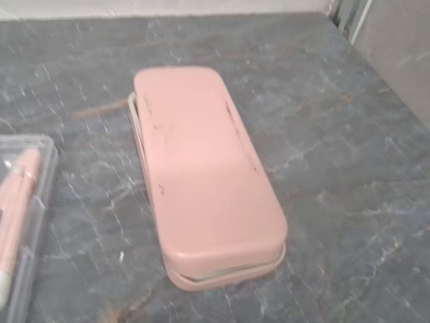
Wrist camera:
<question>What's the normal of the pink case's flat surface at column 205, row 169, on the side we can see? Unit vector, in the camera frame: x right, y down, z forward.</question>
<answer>x=0.09, y=-0.73, z=-0.68</answer>
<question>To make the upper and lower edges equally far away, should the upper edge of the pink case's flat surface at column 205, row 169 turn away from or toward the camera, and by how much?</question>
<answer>turn it toward the camera by 45°</answer>
